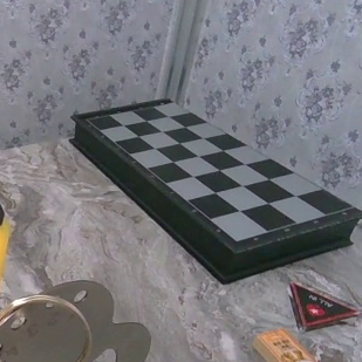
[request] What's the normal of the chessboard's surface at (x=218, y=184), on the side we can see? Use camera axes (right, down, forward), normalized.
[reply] [0.19, -0.85, -0.49]
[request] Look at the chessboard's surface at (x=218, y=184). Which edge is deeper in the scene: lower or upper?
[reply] the upper edge
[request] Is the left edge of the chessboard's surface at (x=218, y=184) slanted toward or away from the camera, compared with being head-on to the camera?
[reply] toward the camera
